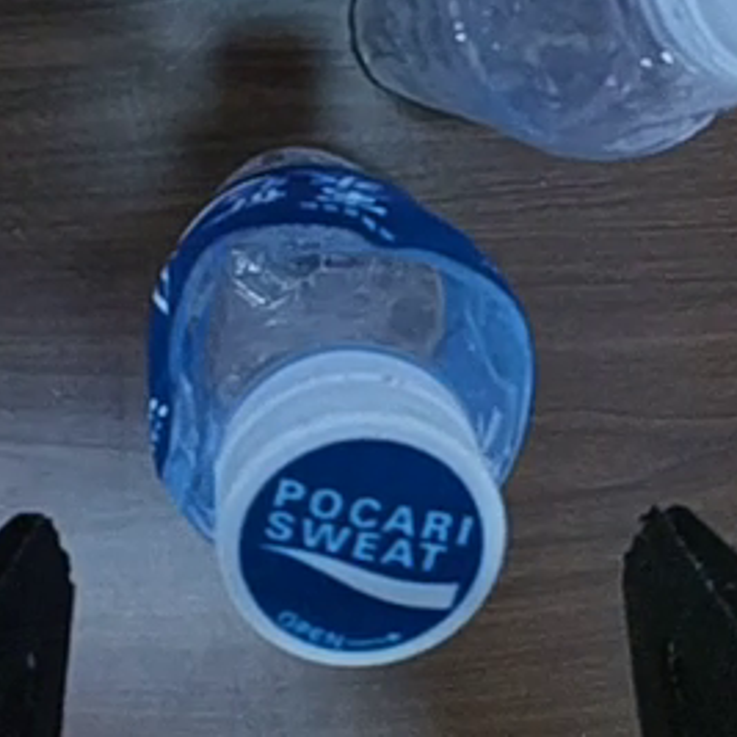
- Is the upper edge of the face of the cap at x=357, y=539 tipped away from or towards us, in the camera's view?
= Towards us.
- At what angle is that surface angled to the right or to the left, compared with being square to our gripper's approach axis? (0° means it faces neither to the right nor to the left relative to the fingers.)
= 5 degrees to the right.
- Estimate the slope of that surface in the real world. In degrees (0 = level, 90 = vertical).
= 6 degrees.
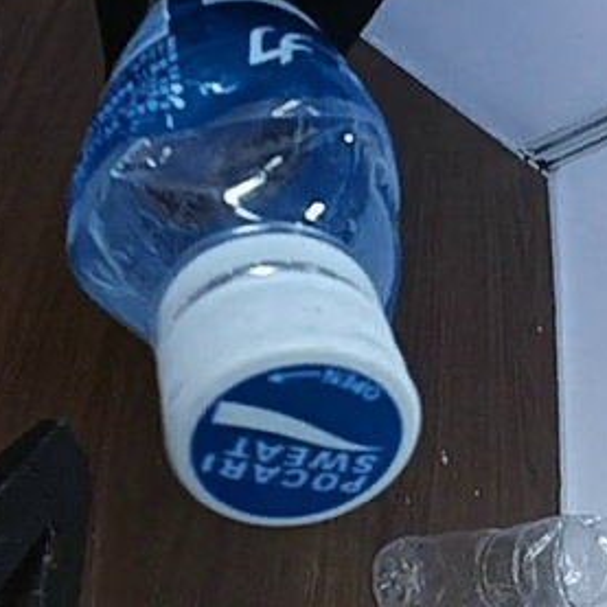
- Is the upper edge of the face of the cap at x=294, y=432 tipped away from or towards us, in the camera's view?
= Towards us.
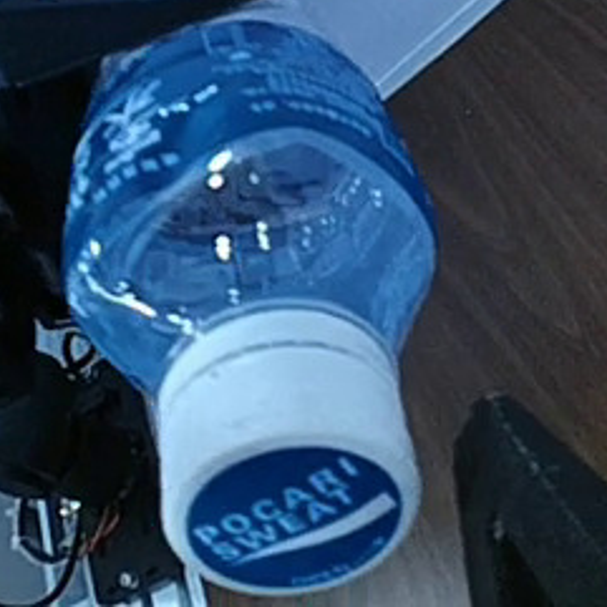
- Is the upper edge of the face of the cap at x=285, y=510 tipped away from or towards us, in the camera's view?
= Towards us.
